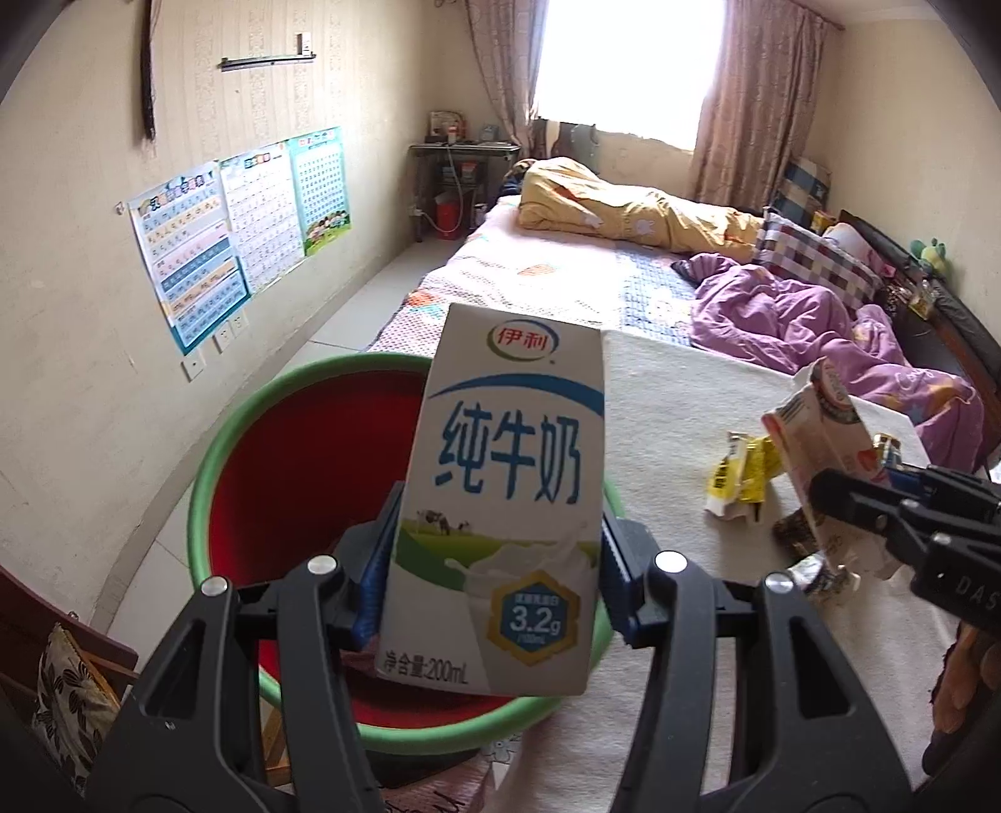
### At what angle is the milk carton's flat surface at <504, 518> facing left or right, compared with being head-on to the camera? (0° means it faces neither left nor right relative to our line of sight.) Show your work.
Normal (right, down, forward): (0.09, -0.39, -0.92)
Result: 6 deg right

